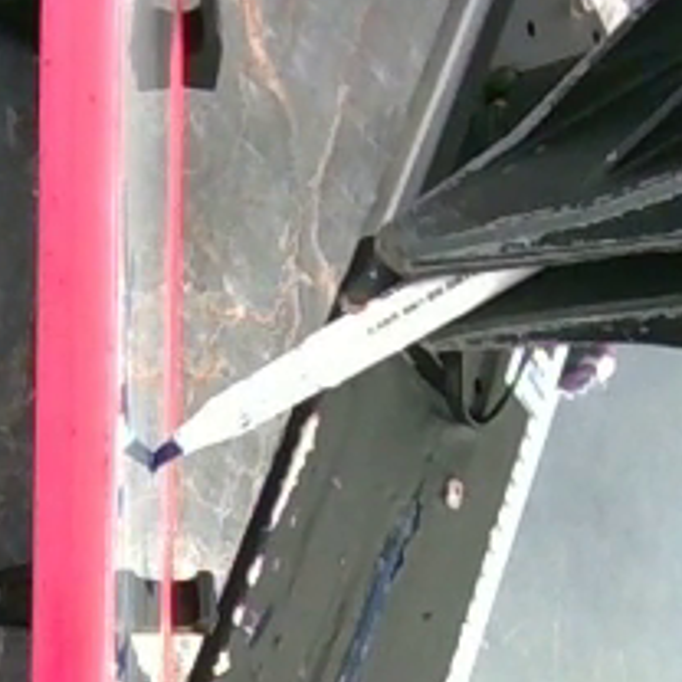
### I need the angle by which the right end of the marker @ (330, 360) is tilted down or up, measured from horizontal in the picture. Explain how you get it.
Ends: right (525, 254); left (148, 459)
Result: 28 degrees up

